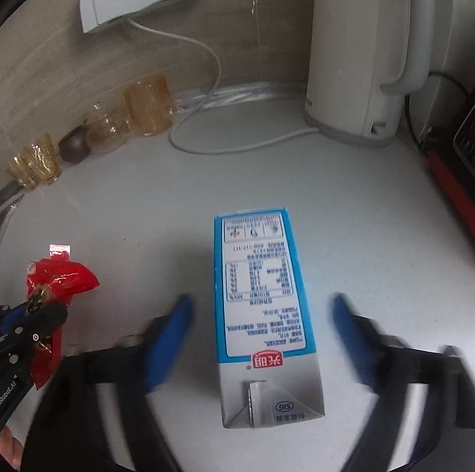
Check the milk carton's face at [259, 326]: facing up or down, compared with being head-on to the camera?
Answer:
up
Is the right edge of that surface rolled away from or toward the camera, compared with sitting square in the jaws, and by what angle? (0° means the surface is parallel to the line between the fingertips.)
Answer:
2° toward the camera
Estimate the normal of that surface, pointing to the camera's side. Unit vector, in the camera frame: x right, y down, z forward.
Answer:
(-0.12, -0.56, -0.82)
